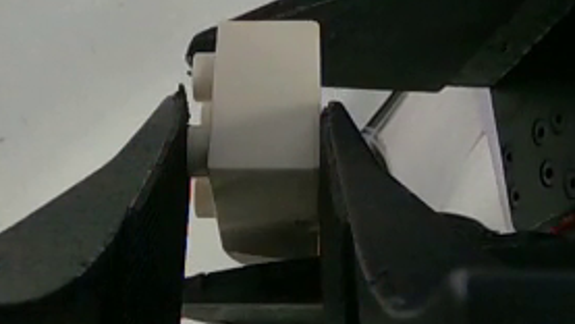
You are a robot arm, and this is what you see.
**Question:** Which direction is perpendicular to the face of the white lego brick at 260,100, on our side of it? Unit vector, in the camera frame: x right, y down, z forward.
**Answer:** x=0.05, y=-0.43, z=-0.90

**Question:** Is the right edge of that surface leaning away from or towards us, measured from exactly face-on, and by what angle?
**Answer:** away by 1°

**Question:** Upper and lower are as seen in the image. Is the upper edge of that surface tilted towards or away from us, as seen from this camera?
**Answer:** away

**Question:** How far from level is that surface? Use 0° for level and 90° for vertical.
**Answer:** 58°

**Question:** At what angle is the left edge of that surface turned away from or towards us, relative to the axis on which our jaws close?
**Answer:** towards by 3°

